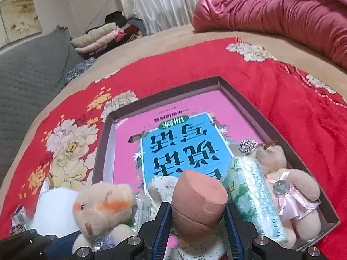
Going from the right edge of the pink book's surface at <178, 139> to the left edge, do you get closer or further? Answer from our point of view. further
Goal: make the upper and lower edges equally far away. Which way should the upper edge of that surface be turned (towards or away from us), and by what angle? turn it 47° towards us
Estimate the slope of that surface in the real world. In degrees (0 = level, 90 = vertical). 0°
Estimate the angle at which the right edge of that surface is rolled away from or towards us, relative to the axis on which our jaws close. 11° towards
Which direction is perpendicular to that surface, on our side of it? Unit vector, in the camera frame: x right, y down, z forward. x=-0.28, y=-0.74, z=-0.61
